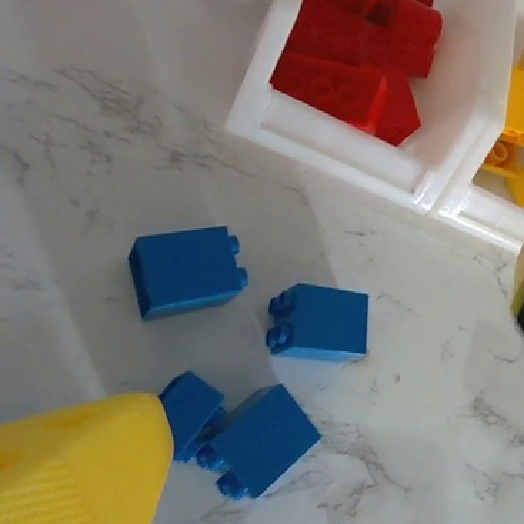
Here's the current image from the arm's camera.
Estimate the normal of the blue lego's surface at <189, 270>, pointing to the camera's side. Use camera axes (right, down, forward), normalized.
(0.28, -0.25, -0.92)
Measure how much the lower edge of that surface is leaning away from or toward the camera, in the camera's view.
14 degrees toward the camera.
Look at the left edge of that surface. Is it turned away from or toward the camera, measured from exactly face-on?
Toward the camera.
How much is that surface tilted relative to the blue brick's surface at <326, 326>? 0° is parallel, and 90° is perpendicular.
1 degree.
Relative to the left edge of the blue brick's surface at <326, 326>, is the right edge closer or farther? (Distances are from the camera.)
Farther.
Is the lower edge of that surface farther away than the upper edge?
No.
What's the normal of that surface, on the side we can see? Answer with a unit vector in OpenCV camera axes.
(0.30, -0.26, -0.92)
